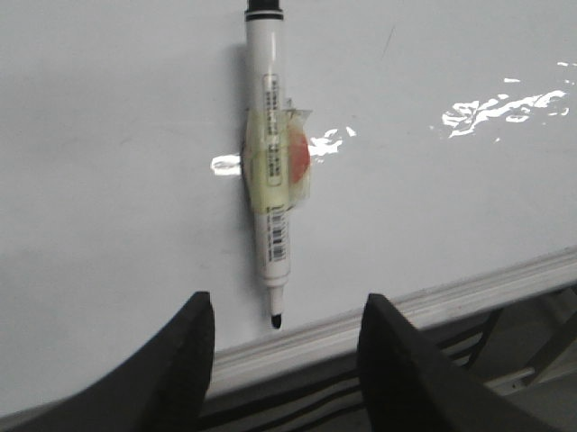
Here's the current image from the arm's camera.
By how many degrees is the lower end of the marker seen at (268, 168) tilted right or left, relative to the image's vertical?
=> Right by 2 deg
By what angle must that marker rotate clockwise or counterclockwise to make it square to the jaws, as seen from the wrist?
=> Turn it clockwise by 4 deg
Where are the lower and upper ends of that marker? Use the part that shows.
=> (275, 328) and (261, 0)
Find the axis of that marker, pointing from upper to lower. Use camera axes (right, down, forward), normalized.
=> x=0.03, y=0.97, z=0.22
